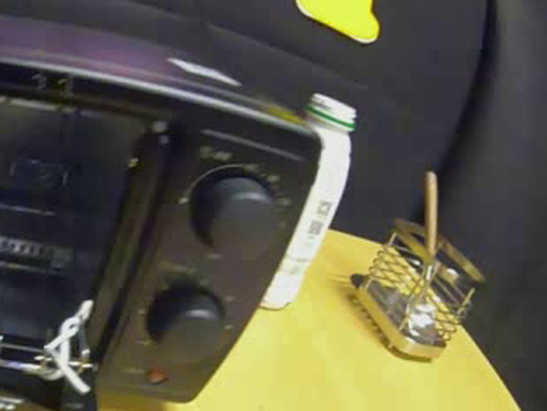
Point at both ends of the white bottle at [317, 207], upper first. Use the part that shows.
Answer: [346, 101] and [276, 311]
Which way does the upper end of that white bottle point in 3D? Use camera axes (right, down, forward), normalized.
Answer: x=0.31, y=-0.93, z=-0.22
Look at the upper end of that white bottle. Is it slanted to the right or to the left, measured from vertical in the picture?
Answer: right
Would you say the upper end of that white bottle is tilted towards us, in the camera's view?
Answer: yep
